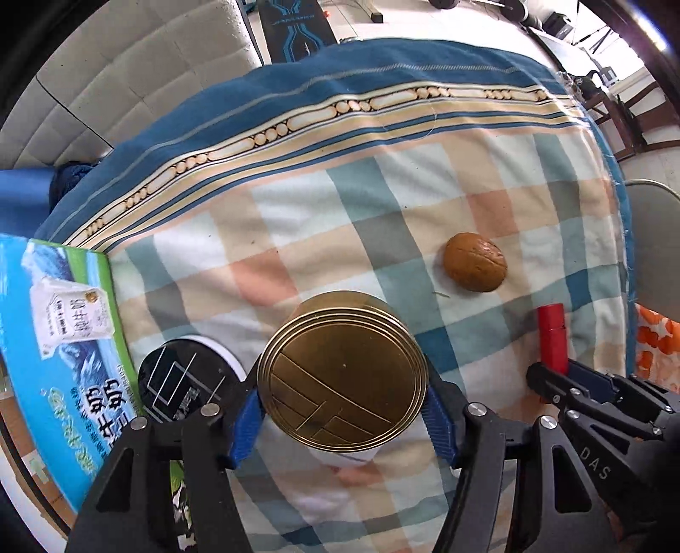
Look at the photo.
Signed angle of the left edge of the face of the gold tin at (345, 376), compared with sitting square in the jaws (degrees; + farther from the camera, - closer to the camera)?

1

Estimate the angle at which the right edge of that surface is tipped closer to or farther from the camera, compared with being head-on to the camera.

1 degree farther

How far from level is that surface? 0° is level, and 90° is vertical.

2 degrees

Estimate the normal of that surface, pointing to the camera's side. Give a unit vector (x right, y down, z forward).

(-0.01, 0.00, -1.00)

